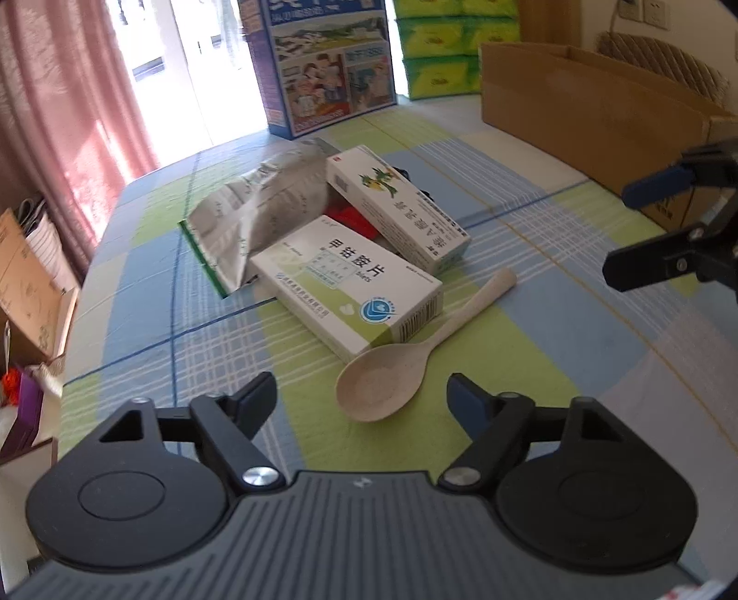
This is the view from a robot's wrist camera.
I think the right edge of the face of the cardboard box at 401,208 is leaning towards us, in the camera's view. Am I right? nope
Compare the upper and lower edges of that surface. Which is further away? upper
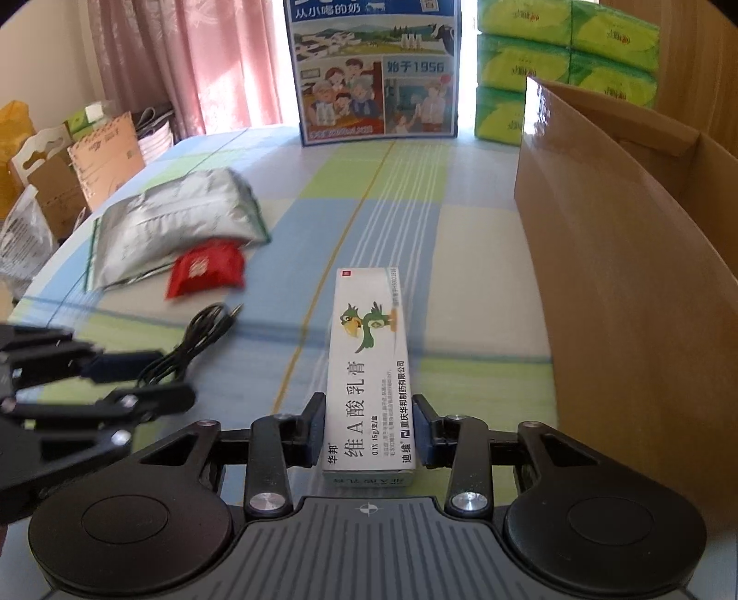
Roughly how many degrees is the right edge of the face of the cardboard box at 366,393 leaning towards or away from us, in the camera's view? 4 deg towards
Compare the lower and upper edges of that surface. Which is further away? upper
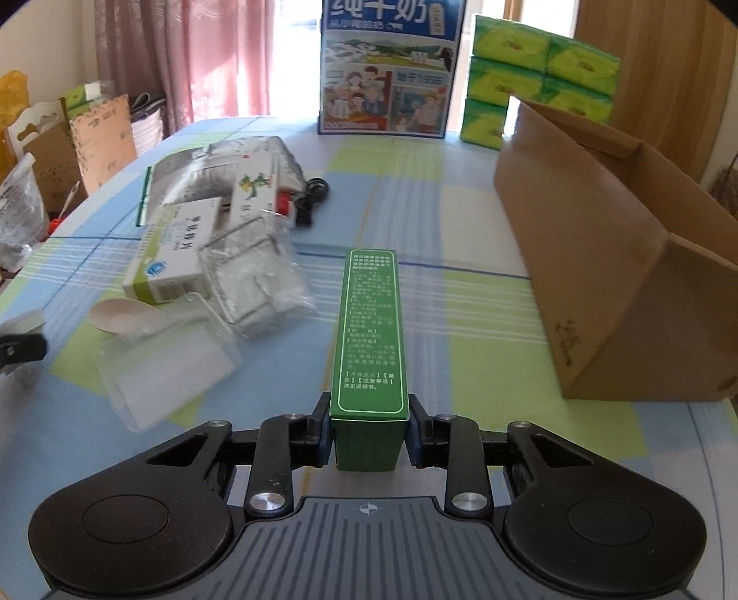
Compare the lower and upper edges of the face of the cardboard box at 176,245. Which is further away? upper
